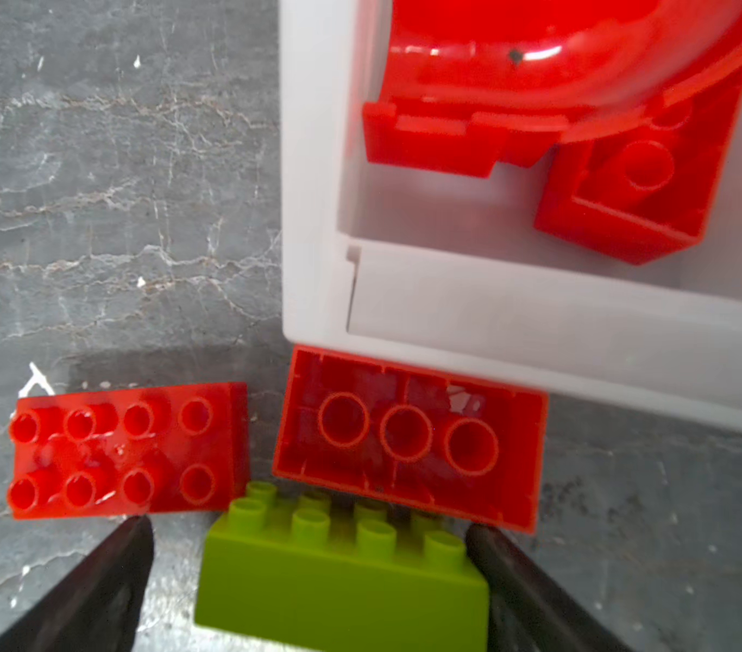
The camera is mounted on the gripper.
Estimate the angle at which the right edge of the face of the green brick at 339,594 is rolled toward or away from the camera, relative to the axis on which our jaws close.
Toward by 4°.
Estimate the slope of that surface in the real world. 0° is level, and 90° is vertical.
3°.
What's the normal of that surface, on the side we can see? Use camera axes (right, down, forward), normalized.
[0.10, -0.18, -0.98]
